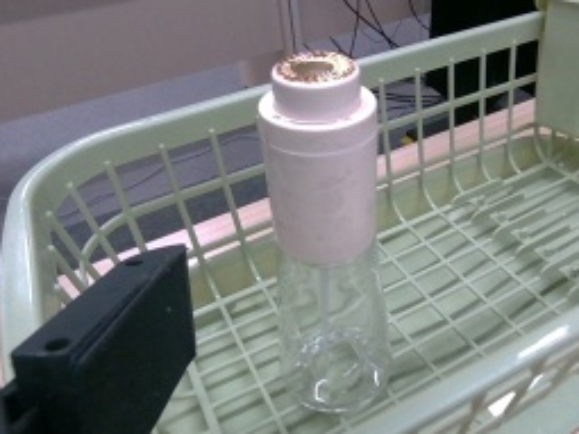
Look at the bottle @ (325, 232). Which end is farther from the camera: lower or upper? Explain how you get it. Ends: upper (309, 51); lower (342, 413)
Axis, lower to upper (right, down, forward): (-0.12, -0.84, -0.53)
Result: Lower.
